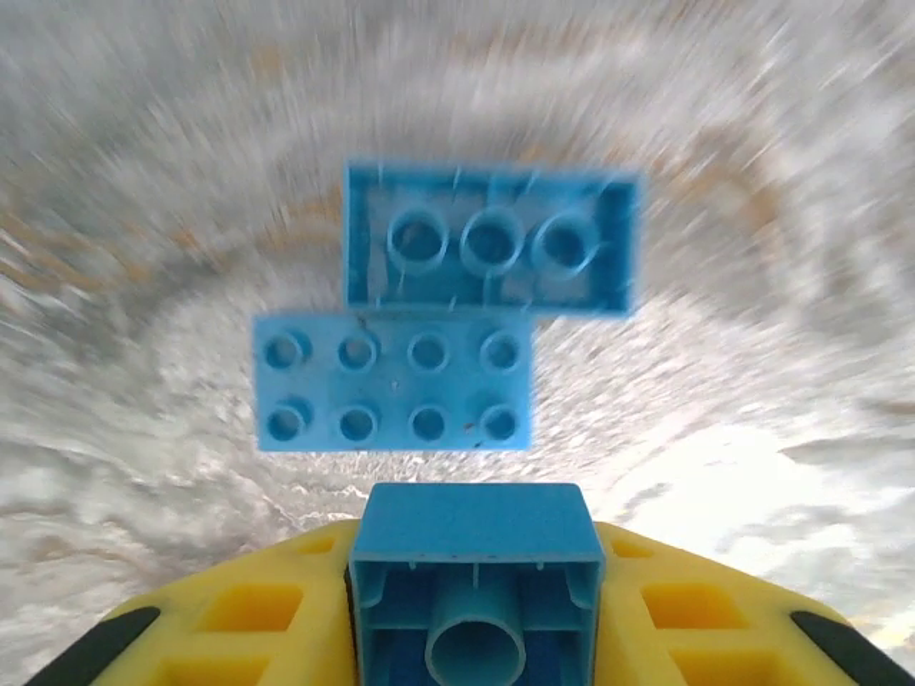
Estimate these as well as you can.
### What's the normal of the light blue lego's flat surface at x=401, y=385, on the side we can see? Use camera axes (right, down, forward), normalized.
(0.04, 0.15, -0.99)

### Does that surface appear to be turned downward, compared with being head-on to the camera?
yes

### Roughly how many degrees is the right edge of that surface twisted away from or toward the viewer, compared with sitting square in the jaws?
4° away

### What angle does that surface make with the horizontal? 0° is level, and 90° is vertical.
1°

